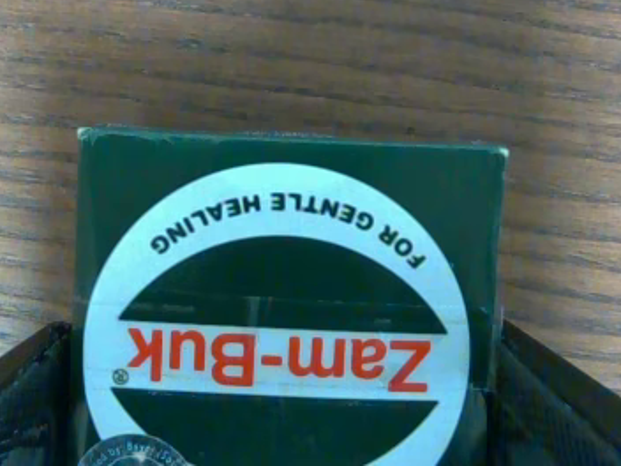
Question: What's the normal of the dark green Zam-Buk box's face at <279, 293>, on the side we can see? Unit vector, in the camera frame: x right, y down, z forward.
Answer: (0.08, 0.12, -0.99)

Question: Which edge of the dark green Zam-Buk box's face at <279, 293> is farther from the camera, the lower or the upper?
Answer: the lower edge

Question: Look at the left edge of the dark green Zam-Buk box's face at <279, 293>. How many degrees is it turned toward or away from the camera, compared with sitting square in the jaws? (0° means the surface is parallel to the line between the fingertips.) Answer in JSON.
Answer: {"direction": "none", "degrees": 0}

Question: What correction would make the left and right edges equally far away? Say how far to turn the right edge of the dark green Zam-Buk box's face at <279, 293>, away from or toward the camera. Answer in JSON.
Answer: {"turn": "toward", "degrees": 2}

